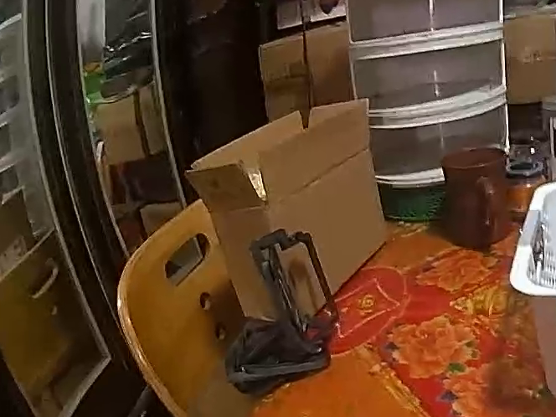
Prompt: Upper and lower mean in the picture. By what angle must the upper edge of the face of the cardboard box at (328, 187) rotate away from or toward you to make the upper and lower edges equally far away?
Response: 0°

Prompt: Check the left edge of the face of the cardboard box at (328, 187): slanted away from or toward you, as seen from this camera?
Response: toward me

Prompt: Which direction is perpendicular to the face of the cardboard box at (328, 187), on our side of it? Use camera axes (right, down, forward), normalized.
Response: (0.71, 0.01, -0.71)

